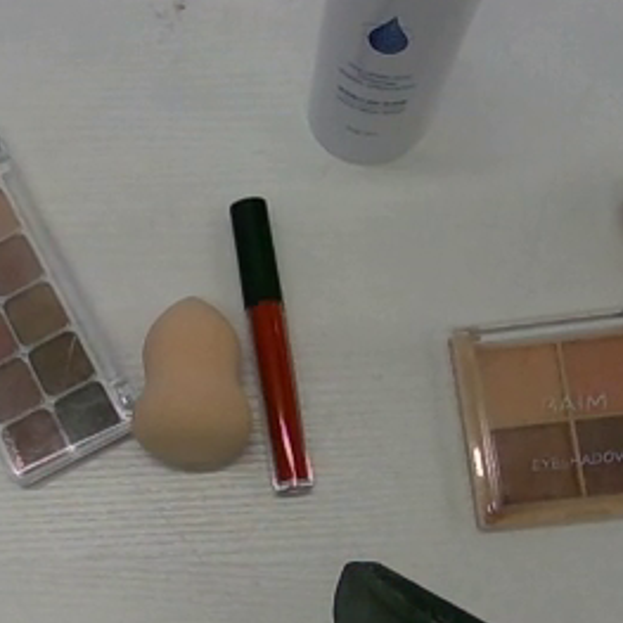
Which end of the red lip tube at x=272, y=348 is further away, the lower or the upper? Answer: upper
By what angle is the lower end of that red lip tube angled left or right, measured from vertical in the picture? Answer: 10° right
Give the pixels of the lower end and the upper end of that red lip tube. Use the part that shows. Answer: x=297, y=494 and x=245, y=199
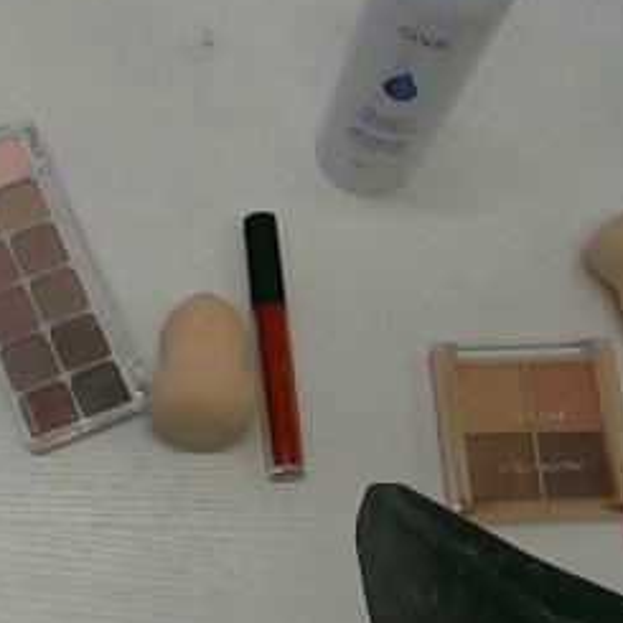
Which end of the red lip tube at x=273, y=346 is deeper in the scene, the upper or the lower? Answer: upper
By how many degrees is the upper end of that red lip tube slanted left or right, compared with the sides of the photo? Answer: 6° left
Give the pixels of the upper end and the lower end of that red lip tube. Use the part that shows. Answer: x=258, y=212 and x=288, y=480
